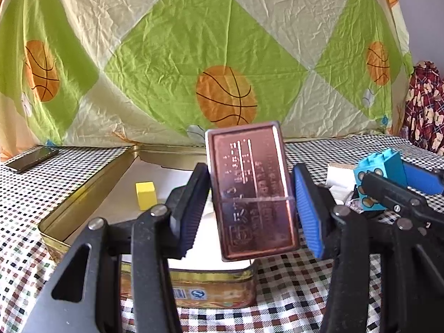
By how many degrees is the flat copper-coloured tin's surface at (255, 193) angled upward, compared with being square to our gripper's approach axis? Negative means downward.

37

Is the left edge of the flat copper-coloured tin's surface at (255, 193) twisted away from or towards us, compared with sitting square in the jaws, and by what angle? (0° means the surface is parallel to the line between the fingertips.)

1 degree away from us

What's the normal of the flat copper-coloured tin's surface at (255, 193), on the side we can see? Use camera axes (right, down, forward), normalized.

x=-0.12, y=-0.13, z=-0.98

